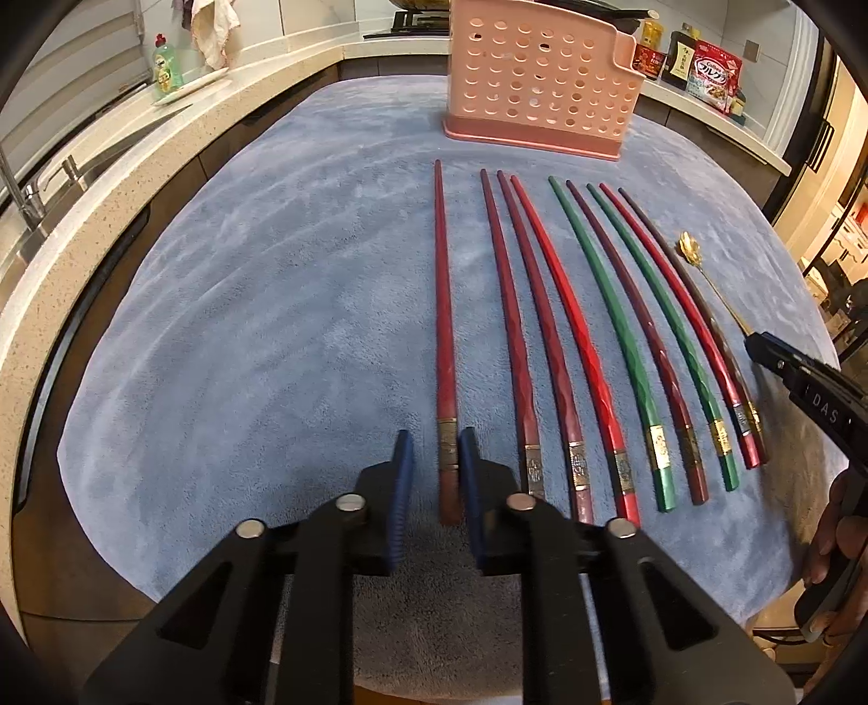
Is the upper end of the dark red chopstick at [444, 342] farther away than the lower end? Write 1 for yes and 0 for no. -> 1
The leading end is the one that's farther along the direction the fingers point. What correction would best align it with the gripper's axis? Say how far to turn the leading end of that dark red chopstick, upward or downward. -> turn it down by 45°
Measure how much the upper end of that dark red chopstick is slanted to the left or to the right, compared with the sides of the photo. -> left by 2°
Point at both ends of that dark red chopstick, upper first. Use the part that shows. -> [437, 160] and [450, 525]
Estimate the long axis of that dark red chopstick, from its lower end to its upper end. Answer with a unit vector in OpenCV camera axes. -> x=-0.01, y=-0.87, z=0.49
